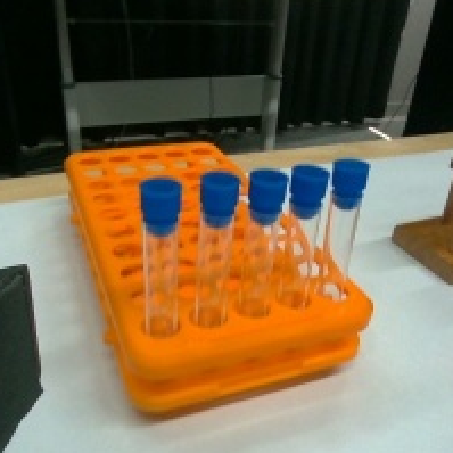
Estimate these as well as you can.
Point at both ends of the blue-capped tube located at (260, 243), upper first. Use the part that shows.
(267, 170) and (253, 316)
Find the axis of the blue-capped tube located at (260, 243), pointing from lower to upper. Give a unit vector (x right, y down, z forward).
(0.04, -0.83, -0.56)
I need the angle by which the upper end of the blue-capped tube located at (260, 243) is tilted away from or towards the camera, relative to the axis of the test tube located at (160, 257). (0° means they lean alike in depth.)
5 degrees towards
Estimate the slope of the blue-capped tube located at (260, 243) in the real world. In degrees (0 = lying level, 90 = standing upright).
83 degrees
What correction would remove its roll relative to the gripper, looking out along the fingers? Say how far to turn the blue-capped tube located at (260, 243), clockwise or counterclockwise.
turn it 3 degrees counterclockwise
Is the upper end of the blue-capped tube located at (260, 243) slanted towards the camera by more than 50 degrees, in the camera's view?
no
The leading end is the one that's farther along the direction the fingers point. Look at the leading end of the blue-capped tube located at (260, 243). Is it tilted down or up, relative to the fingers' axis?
down
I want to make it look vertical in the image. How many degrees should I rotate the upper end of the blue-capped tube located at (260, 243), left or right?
turn it 6 degrees left
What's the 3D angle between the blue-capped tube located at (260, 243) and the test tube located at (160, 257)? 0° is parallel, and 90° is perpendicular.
6 degrees
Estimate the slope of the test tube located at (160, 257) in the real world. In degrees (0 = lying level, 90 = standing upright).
89 degrees
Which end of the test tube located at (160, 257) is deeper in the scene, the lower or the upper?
lower
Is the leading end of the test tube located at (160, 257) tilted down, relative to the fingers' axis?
yes
